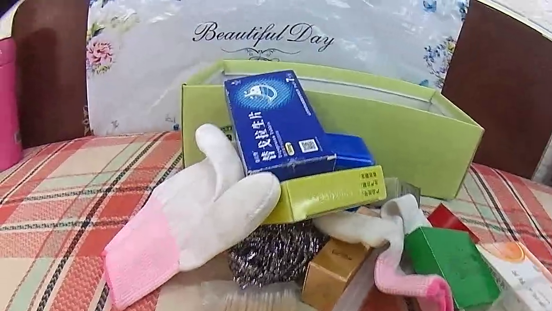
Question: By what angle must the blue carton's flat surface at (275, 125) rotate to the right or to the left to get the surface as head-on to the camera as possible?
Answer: Turn it 1° left

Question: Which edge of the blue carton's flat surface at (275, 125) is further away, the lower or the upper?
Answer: Upper

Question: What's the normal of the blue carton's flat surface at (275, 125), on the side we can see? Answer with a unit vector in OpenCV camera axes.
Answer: [0.00, -0.70, -0.71]

